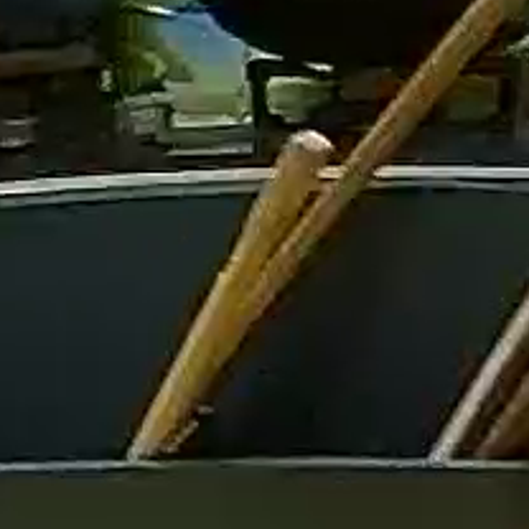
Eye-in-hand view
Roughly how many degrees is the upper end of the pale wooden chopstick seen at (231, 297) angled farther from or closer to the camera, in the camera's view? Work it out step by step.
Ends: upper (317, 133); lower (149, 463)
Axis, lower to upper (right, down, forward): [0.38, -0.77, -0.50]
Result: 32 degrees closer to the camera
